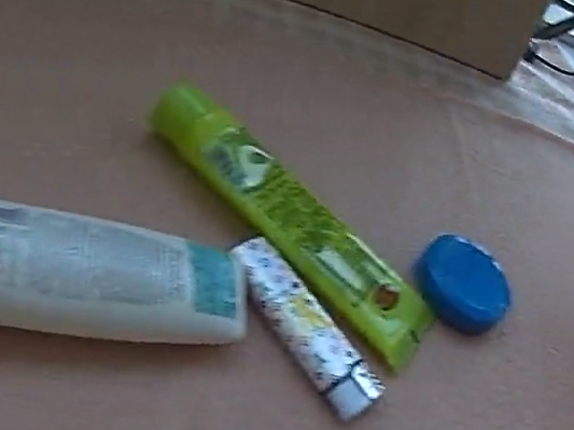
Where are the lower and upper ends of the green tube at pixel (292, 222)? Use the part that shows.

(418, 353) and (161, 94)

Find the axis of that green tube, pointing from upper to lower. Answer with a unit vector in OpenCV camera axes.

[0.70, 0.71, -0.07]

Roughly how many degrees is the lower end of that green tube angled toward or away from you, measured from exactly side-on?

Toward me by 4 degrees

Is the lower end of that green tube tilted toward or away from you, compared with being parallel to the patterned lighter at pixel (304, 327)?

Away from me

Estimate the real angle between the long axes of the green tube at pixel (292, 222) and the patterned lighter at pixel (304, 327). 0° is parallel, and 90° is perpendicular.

16 degrees

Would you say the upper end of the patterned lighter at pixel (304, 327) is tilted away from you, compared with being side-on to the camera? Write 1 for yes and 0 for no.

1

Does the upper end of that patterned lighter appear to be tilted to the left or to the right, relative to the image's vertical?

To the left

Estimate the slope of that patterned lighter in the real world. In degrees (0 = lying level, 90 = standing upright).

2 degrees

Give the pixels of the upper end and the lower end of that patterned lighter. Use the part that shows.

(243, 241) and (364, 413)

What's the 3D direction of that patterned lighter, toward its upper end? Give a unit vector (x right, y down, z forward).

[-0.57, -0.75, 0.32]

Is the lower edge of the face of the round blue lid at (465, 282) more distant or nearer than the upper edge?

Nearer

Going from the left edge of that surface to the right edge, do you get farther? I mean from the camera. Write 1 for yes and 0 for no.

1

